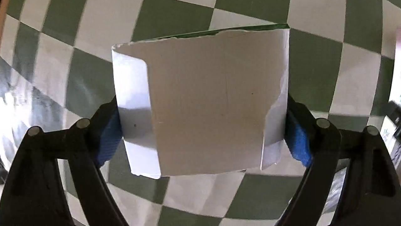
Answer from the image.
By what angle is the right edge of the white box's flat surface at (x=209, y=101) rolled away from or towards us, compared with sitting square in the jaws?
0°
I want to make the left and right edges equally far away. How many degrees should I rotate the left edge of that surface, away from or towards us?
turn it away from us by 3°
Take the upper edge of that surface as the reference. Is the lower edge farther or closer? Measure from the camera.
farther
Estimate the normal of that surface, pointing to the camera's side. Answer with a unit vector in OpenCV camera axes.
x=0.01, y=0.34, z=-0.94
